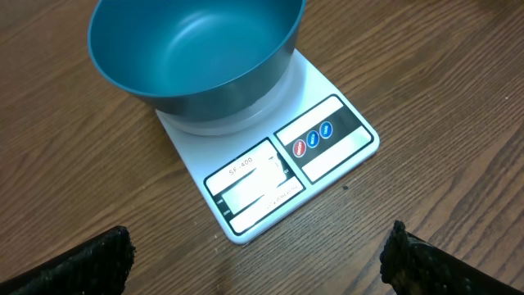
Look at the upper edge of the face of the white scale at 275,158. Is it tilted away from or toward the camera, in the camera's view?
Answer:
Away
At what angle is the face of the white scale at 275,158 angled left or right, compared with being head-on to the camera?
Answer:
Left by 2°
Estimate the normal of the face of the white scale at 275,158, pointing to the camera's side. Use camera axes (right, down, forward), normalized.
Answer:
x=-0.09, y=-0.33, z=-0.94
